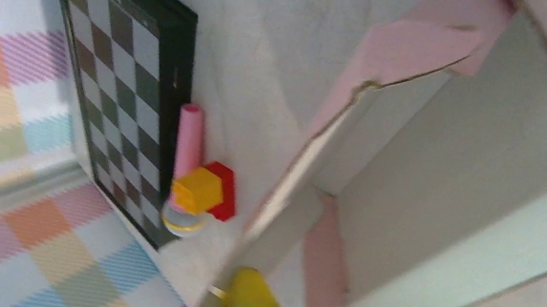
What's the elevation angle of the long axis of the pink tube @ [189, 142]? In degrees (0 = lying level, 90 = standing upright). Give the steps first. Ends: upper [194, 104]; lower [185, 180]
Axis, lower to upper (right, down, forward): x=0.23, y=-0.86, z=-0.46
Up: x=-0.69, y=0.34, z=-0.64
Result: 9 deg
